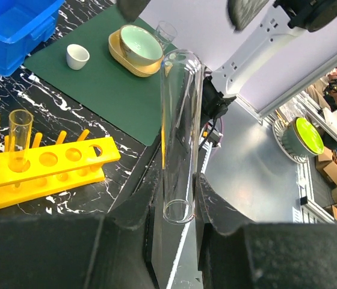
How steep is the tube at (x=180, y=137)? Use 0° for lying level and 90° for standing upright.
51 deg
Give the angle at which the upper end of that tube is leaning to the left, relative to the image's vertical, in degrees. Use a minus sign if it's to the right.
-2
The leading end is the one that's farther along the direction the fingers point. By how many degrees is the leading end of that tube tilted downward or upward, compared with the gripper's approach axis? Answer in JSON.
{"direction": "up", "degrees": 71}
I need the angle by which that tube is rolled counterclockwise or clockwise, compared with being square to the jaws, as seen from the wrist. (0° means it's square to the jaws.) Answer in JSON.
{"direction": "CW", "degrees": 1}
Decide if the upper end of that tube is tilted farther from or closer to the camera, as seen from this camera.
closer
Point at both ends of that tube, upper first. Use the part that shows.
(x=183, y=49) and (x=177, y=223)
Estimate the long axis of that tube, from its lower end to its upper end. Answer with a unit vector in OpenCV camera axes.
x=0.00, y=-0.87, z=-0.50
